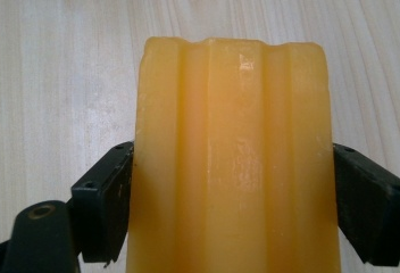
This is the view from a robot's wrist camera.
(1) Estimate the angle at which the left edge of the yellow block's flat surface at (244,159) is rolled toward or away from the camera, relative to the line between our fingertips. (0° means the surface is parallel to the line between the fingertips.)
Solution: 0°
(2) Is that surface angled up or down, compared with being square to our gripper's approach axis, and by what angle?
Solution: up by 26°
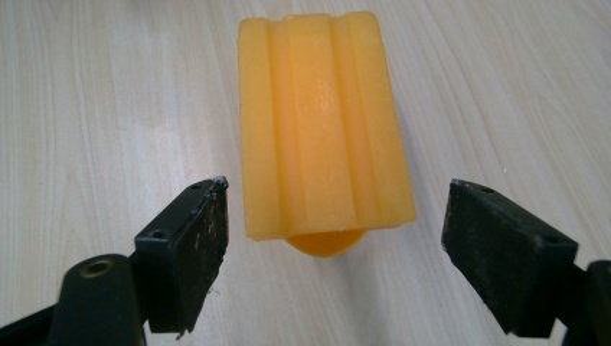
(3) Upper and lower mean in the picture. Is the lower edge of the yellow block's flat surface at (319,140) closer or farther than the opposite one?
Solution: closer
